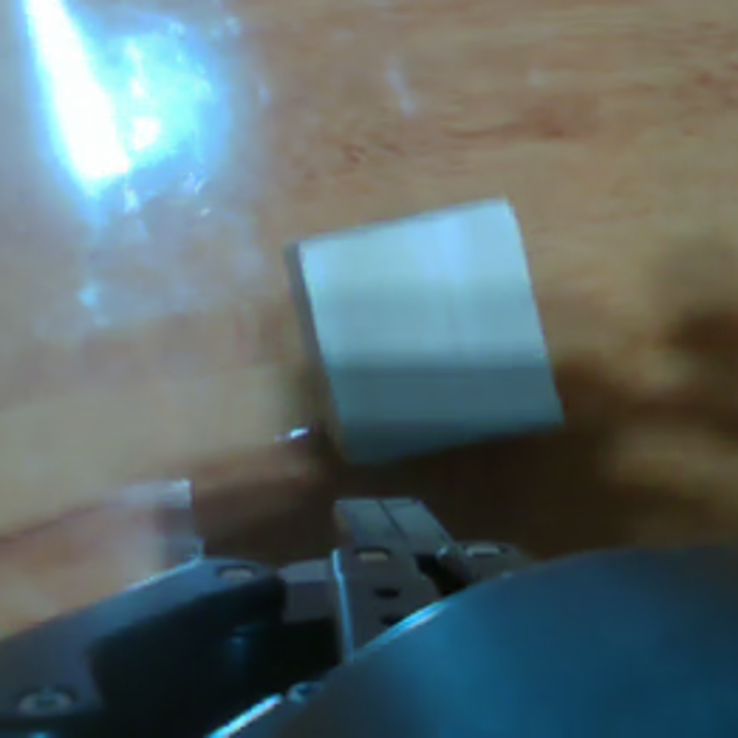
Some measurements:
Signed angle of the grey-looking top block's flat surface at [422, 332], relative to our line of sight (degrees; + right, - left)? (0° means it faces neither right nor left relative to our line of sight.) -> 10
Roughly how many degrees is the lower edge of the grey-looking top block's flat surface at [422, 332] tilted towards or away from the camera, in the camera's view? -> 4° away.
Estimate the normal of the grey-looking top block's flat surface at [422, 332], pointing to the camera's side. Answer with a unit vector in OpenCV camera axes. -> x=0.14, y=0.10, z=-0.99
